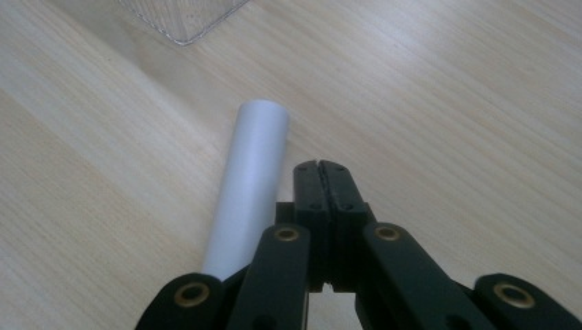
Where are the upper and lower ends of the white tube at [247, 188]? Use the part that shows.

[269, 101] and [223, 280]

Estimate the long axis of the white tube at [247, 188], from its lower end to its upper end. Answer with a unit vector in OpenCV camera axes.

x=0.19, y=-0.92, z=0.35

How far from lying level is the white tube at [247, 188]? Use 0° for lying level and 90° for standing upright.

3°

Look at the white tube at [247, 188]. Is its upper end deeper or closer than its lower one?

deeper

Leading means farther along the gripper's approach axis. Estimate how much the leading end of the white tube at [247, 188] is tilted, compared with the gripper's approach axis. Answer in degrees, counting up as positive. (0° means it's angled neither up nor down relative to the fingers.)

52

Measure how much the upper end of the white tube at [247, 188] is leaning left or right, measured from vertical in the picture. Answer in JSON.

{"direction": "right", "degrees": 14}

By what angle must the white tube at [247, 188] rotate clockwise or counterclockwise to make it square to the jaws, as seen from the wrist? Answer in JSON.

{"turn": "counterclockwise", "degrees": 14}

